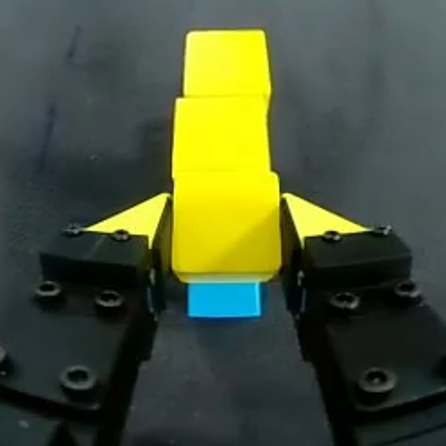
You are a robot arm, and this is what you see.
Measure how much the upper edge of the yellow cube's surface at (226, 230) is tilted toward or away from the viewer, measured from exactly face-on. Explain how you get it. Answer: Normal (right, down, forward): [0.00, -0.26, -0.97]
Result: Away from the viewer by 14 deg.
